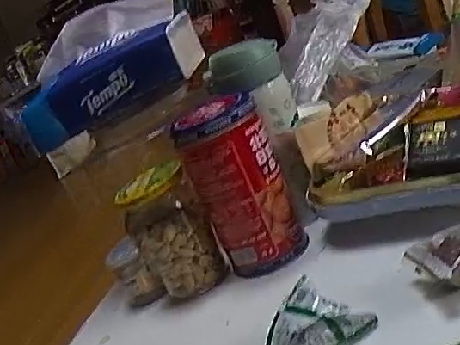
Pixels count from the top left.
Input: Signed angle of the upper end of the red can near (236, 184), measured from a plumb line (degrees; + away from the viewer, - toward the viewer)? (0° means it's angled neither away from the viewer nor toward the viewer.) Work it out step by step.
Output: Ends: upper (205, 97); lower (270, 272)
Axis, lower to upper (right, down, forward): (-0.36, -0.88, -0.30)
Up: (-0.41, -0.86, -0.30)
Result: 0
